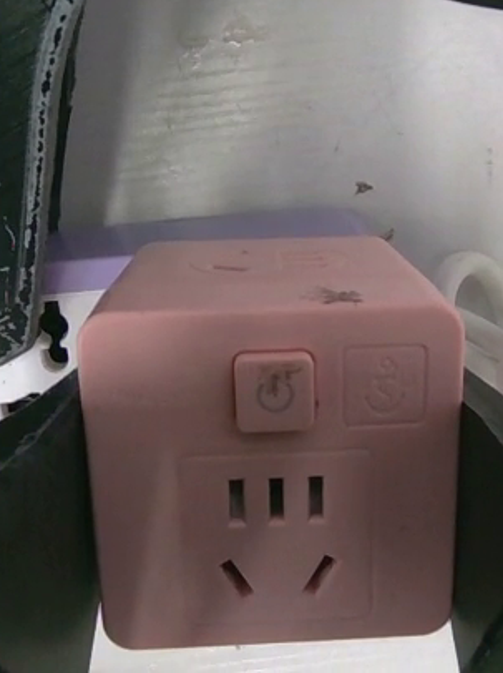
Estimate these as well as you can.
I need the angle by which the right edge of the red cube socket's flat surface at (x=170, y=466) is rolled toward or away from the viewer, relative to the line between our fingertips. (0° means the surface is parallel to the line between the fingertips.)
Away by 2°.
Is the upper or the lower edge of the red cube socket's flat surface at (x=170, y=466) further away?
Lower.
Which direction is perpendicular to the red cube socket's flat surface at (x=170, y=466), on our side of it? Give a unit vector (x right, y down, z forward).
x=0.00, y=0.25, z=-0.97
